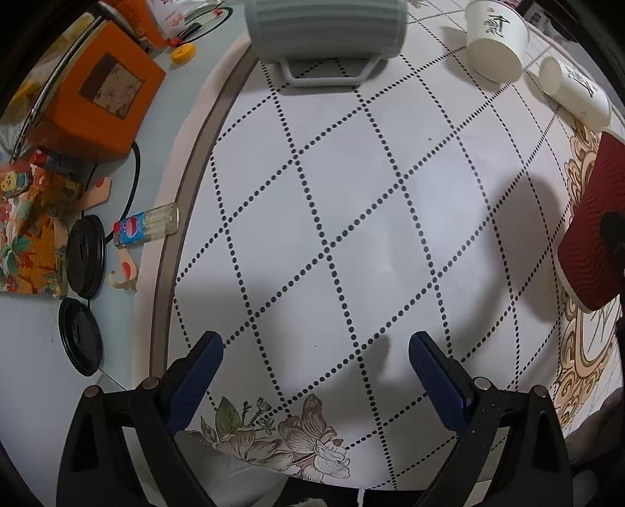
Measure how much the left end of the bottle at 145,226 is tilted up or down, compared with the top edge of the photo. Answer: Down by 17 degrees
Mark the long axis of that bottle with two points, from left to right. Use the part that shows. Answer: 112,237 and 179,216
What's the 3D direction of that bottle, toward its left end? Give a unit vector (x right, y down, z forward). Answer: (-0.99, 0.14, 0.03)
